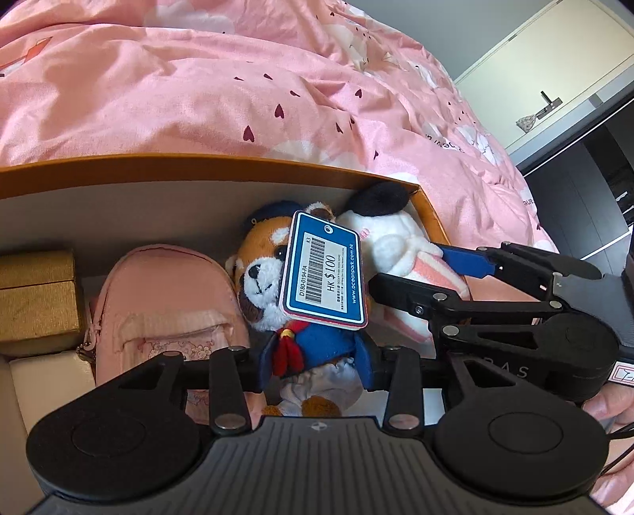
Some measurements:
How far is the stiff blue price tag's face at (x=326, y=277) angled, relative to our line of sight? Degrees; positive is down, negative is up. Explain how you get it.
Normal (right, down, forward): [0.38, -0.55, -0.74]
Result: -33

